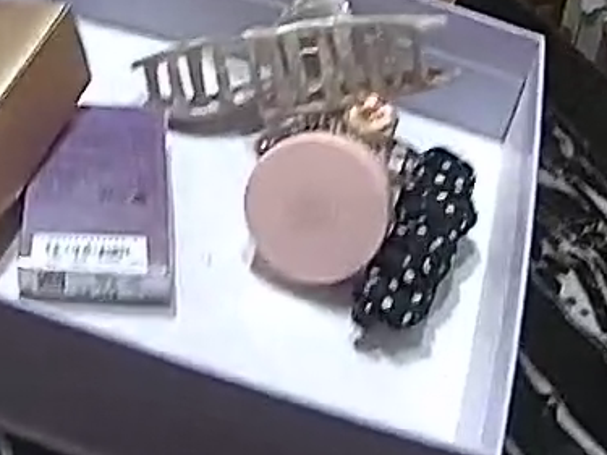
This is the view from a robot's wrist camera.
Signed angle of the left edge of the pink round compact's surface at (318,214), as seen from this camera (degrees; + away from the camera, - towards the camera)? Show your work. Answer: Normal (right, down, forward): [-0.25, 0.18, -0.95]
Result: 14
